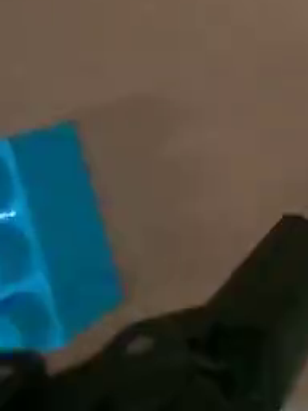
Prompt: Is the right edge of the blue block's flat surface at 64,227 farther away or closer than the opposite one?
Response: Farther away

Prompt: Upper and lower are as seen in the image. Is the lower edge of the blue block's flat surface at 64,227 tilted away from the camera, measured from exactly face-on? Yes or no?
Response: No

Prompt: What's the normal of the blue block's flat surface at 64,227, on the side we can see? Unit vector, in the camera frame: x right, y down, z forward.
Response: [0.80, -0.14, -0.58]

